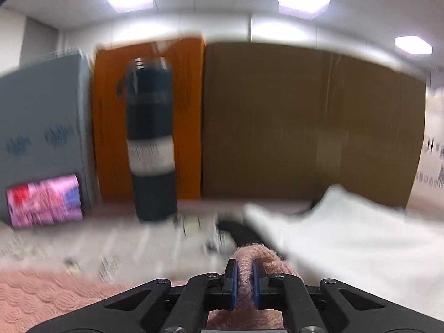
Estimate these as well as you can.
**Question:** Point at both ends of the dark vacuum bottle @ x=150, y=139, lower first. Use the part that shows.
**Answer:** x=159, y=220 and x=148, y=58

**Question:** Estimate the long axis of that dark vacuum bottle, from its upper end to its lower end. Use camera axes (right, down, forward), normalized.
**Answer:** [0.01, 0.97, 0.26]

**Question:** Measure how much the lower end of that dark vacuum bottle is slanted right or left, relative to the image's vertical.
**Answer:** 4° right.

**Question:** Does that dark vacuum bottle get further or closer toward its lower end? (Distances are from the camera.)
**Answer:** Further.

